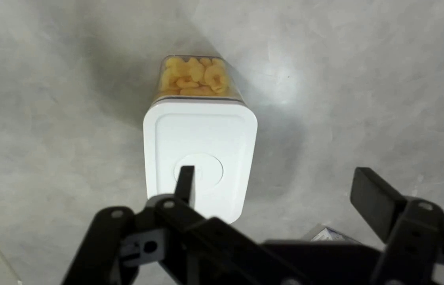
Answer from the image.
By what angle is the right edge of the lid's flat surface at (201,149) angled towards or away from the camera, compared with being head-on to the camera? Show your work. Normal (right, down, forward): x=0.11, y=0.57, z=-0.82
Result: away from the camera by 4 degrees
